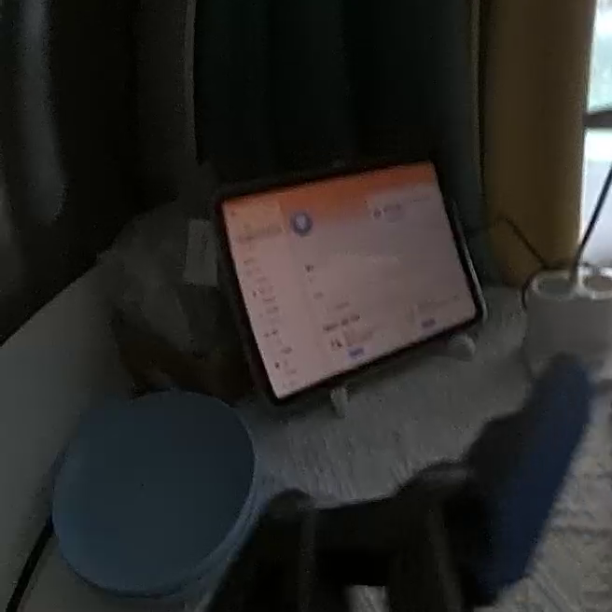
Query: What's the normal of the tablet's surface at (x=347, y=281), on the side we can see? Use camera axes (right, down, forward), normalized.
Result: (0.27, -0.09, -0.96)
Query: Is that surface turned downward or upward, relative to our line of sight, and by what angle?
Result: 8 degrees up
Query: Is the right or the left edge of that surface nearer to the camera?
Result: Left
